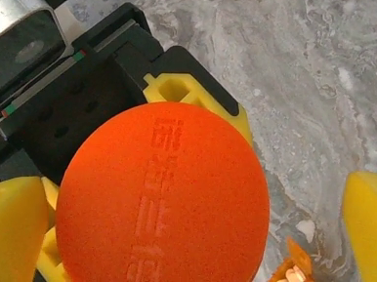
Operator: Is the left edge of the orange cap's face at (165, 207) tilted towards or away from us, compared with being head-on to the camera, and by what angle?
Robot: 5° away
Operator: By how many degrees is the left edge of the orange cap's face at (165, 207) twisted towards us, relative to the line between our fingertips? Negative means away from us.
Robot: -1
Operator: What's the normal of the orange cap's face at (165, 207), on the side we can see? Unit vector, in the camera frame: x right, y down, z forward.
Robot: x=-0.04, y=-0.27, z=-0.96
